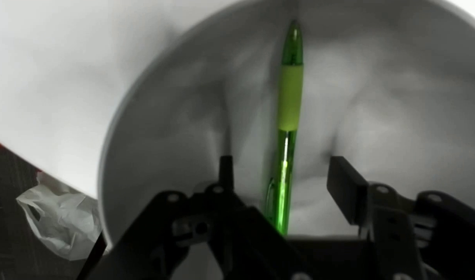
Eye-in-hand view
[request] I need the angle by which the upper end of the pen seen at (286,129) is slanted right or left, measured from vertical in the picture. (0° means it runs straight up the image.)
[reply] 6 degrees right
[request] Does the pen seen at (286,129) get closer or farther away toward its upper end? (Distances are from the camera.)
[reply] Closer
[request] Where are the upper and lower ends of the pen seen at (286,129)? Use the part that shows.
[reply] (297,20) and (276,233)
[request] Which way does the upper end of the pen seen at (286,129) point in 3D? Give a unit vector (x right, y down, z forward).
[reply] x=0.02, y=-0.92, z=-0.40
